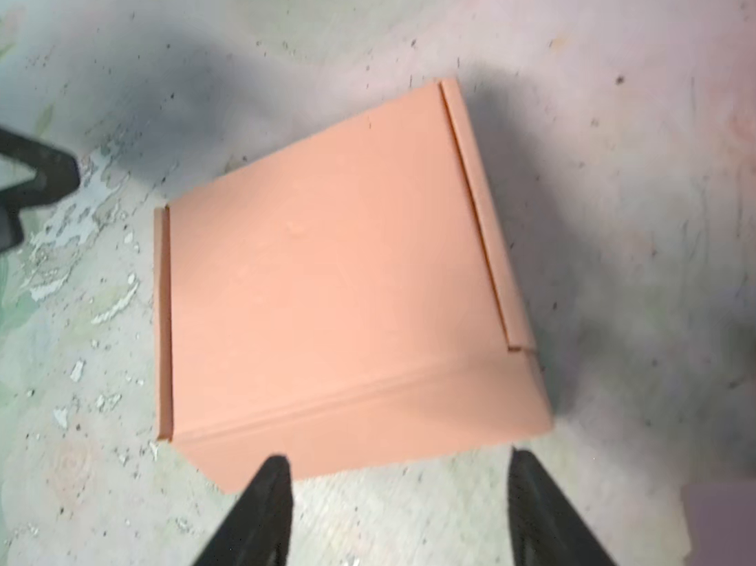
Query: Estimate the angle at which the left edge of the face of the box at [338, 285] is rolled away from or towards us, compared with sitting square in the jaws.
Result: away by 23 degrees
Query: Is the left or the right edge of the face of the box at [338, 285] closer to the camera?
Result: right
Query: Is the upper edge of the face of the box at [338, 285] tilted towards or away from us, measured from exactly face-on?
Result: away
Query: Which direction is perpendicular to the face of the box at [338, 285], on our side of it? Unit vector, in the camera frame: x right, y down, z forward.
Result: (-0.41, -0.17, -0.90)
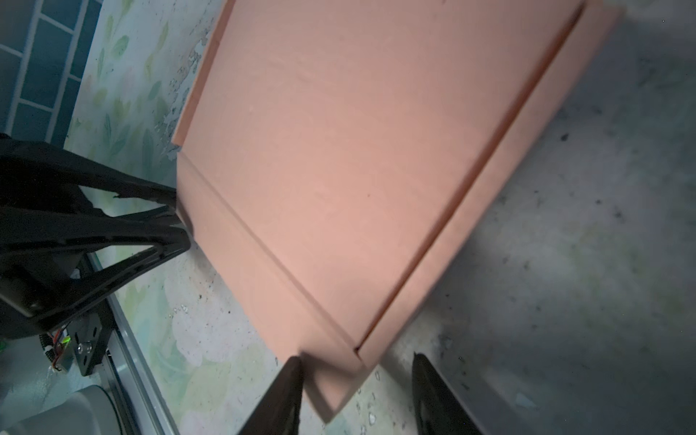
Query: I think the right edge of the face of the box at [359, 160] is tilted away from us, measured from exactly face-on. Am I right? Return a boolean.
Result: false
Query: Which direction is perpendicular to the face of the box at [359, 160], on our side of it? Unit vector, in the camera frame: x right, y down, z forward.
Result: (-0.53, -0.07, -0.85)
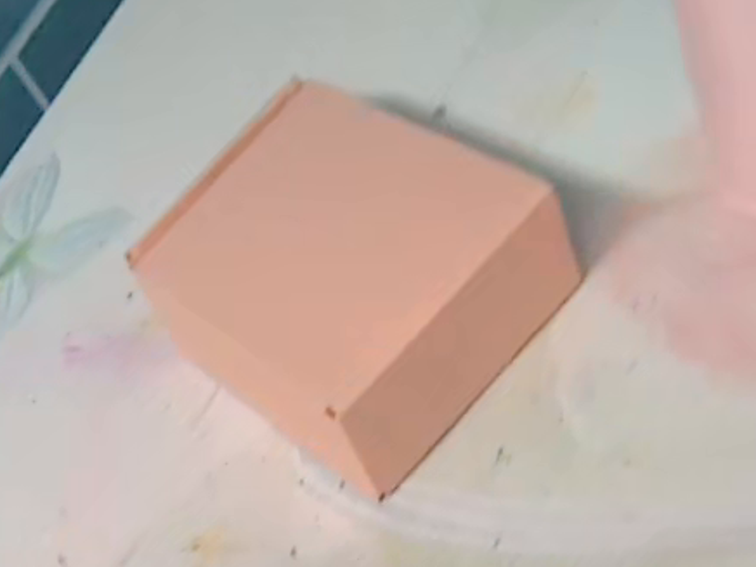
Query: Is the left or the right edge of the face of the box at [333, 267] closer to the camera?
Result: right
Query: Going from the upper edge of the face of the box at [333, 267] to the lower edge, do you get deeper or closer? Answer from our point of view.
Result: closer
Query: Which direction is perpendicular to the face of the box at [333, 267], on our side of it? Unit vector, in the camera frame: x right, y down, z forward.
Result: (-0.42, -0.69, -0.59)
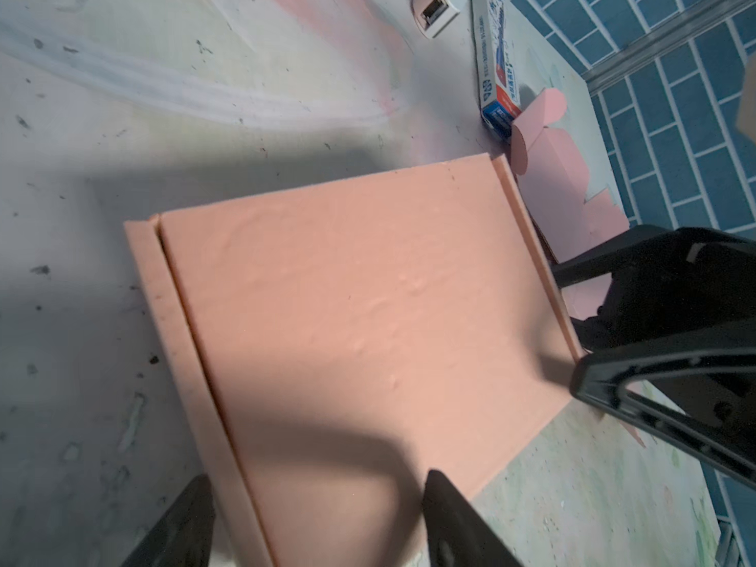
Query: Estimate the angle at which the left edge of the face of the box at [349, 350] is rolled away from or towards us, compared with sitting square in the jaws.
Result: towards by 26 degrees
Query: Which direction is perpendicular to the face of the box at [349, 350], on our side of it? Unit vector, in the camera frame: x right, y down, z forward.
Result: (0.59, -0.27, -0.76)
